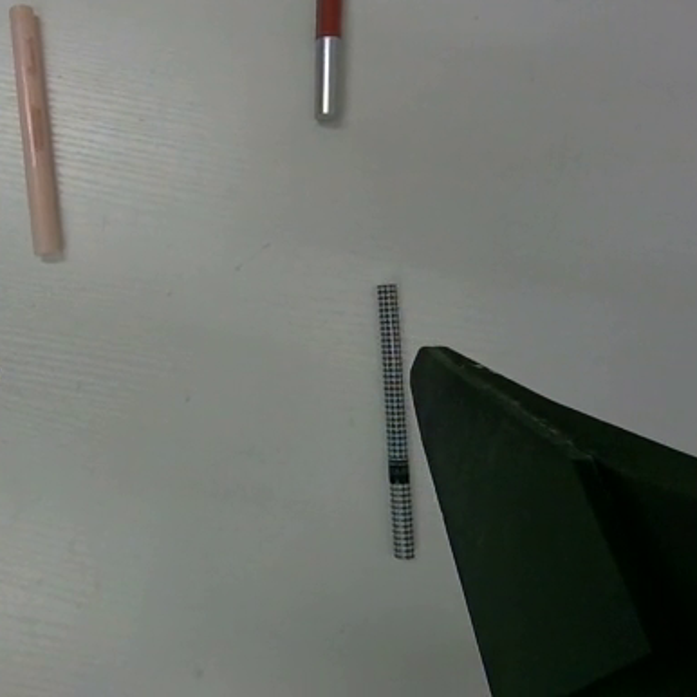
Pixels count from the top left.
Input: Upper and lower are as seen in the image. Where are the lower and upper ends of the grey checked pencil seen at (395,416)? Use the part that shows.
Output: (404,559) and (387,284)
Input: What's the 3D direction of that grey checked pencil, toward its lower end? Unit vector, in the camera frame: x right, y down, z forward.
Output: x=0.05, y=1.00, z=0.04
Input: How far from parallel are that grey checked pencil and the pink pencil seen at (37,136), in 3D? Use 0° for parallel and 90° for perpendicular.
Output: 4°
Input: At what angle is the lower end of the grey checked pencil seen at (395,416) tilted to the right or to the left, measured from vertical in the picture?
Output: to the right by 4°
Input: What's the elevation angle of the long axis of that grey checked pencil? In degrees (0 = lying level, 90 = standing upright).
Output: 1°
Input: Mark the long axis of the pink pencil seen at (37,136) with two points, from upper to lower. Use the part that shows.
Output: (24,4) and (49,261)
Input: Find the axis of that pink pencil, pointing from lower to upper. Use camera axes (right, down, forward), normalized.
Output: x=-0.12, y=-0.99, z=-0.05
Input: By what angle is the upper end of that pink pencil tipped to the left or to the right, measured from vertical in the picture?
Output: to the left by 5°
